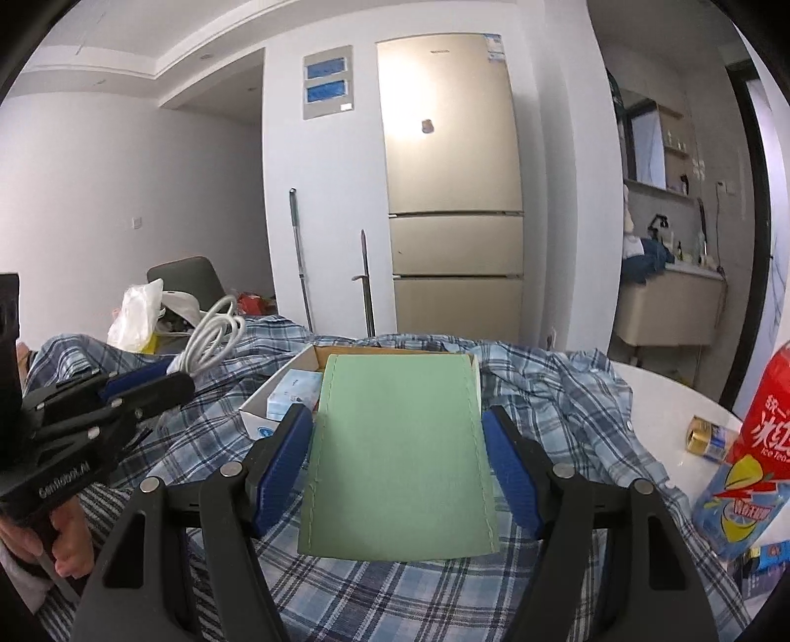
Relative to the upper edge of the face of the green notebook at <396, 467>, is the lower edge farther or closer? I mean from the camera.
Closer.
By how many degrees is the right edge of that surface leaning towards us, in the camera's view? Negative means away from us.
-3
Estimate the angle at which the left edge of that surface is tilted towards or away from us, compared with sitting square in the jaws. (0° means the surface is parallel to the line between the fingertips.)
Towards by 3 degrees.
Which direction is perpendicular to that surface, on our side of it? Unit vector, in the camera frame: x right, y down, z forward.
[0.05, -0.73, -0.68]
